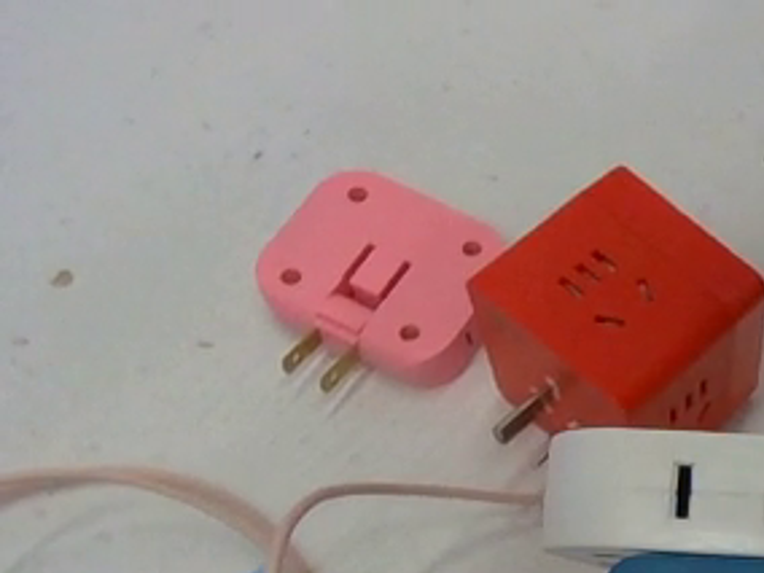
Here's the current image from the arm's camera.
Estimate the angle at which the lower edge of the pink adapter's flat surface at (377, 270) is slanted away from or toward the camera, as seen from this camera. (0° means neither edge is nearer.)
toward by 37 degrees
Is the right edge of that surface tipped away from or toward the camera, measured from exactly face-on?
toward
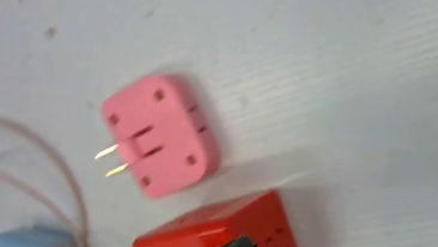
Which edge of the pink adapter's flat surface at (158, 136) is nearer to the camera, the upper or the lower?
upper
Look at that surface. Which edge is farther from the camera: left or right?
left
